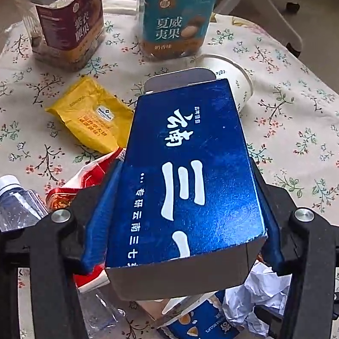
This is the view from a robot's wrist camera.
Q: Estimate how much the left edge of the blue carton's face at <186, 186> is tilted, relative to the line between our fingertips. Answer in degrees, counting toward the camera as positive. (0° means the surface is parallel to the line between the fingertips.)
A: -11
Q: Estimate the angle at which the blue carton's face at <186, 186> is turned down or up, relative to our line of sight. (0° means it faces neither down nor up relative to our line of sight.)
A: up by 37°
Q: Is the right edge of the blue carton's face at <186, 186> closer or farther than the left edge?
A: closer
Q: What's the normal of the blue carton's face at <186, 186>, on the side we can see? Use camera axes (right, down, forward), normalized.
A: [-0.21, -0.65, -0.73]
